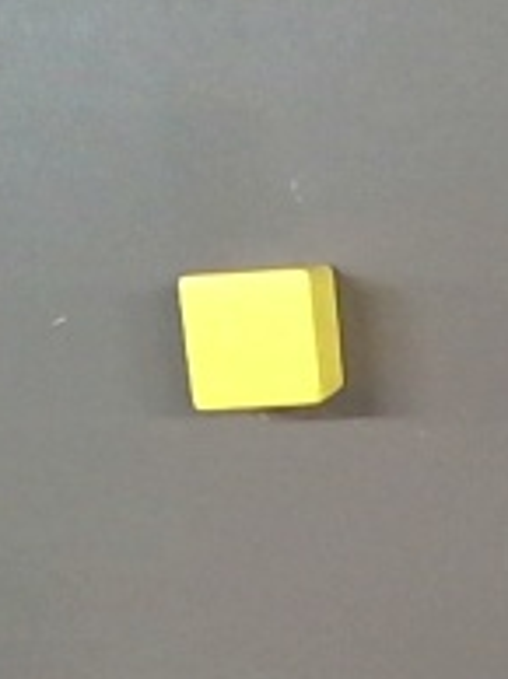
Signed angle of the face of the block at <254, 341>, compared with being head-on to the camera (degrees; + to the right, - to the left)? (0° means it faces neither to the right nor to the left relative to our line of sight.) -14
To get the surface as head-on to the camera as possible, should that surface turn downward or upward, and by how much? Turn it 4 deg upward.
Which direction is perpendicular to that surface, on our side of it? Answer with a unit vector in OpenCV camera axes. [-0.25, 0.07, -0.97]
